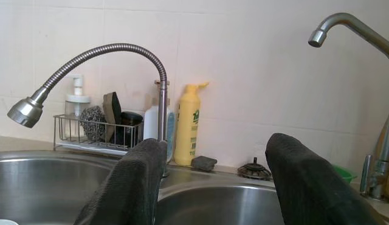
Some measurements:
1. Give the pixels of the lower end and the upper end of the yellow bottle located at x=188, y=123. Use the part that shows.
x=184, y=165 and x=191, y=80
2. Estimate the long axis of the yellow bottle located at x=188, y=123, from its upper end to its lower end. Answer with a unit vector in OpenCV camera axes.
[-0.08, 1.00, 0.03]
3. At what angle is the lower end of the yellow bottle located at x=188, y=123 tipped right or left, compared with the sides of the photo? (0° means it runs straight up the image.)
5° left
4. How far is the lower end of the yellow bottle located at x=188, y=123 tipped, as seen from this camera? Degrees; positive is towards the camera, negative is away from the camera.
-5
